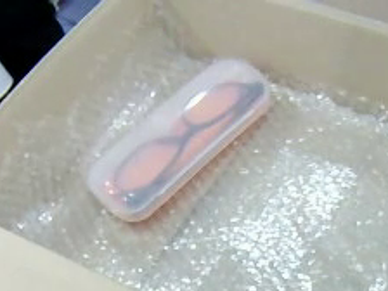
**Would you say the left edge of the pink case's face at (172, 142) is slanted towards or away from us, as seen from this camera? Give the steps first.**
Normal (right, down, forward): (-0.21, -0.61, -0.77)
Result: Away

